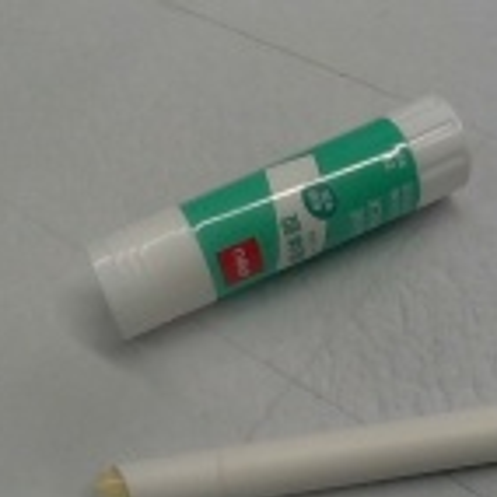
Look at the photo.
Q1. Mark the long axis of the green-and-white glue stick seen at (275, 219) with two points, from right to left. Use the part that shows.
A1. (466, 135) and (100, 296)

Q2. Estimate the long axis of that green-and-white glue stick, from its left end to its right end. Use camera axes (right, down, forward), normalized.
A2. x=0.91, y=-0.39, z=0.15

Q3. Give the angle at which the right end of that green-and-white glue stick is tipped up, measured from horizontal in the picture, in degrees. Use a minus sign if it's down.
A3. 24

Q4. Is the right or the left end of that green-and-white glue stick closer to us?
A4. left

